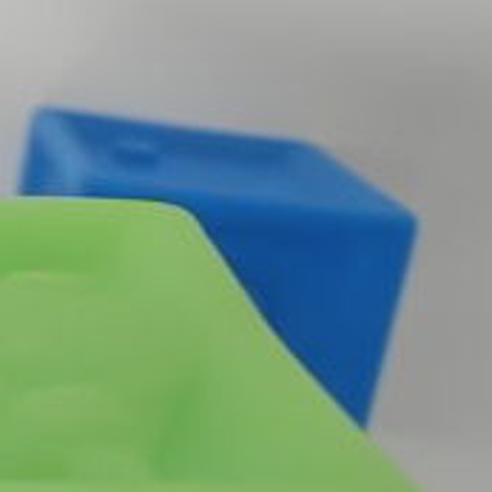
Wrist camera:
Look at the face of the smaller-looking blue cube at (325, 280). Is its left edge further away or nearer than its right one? Nearer
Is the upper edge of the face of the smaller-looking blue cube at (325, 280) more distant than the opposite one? Nope
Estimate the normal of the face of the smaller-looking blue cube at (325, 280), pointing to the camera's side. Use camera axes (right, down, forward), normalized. x=0.17, y=0.32, z=-0.93
